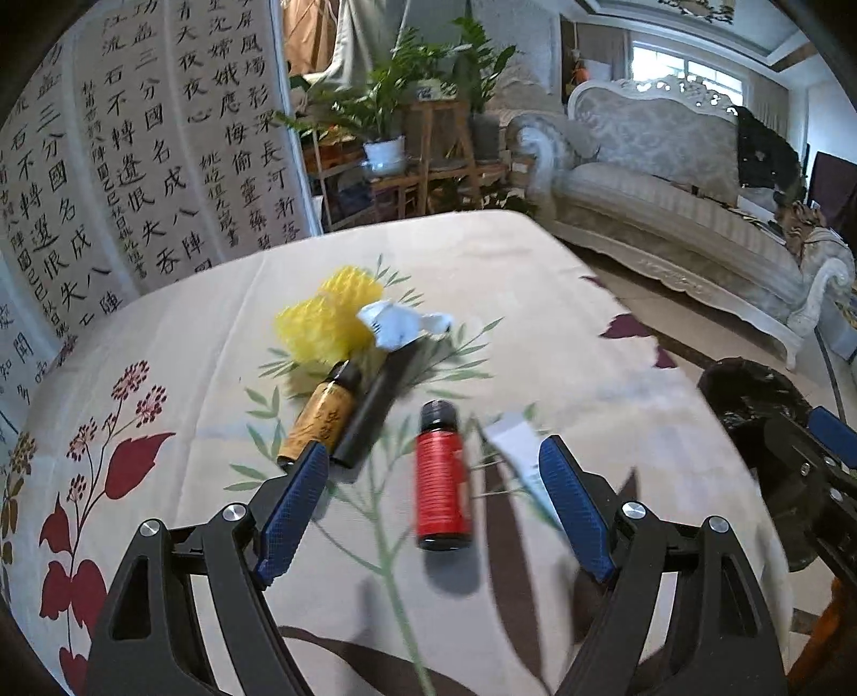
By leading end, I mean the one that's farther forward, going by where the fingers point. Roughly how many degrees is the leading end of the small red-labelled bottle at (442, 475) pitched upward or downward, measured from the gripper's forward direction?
30° up
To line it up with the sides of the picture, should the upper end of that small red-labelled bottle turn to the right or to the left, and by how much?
turn it 5° right
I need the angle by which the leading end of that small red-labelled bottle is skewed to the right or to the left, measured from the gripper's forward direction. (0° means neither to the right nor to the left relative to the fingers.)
4° left
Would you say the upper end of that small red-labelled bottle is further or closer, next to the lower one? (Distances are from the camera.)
further
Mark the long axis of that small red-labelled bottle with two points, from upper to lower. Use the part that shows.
(435, 400) and (449, 550)
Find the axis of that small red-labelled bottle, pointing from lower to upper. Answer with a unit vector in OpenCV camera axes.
[-0.06, -0.68, 0.73]
